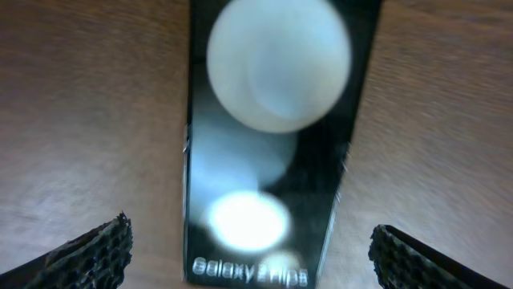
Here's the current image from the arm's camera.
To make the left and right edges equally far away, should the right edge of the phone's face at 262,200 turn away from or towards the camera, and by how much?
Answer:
Turn it 1 deg away from the camera
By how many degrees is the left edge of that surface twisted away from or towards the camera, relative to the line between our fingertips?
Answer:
2 deg away
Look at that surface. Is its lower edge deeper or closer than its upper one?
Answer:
Deeper
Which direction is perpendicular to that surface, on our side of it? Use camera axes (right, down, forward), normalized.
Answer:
(-0.03, 0.29, -0.96)
